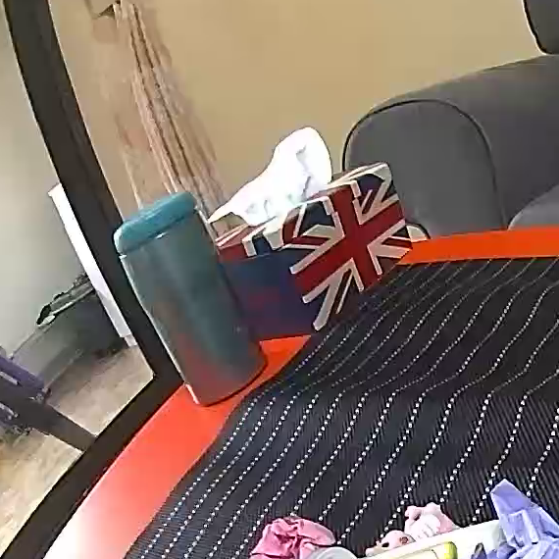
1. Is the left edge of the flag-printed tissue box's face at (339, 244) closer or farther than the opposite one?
Closer.
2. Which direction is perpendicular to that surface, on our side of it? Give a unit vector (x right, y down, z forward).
[0.69, -0.11, -0.72]
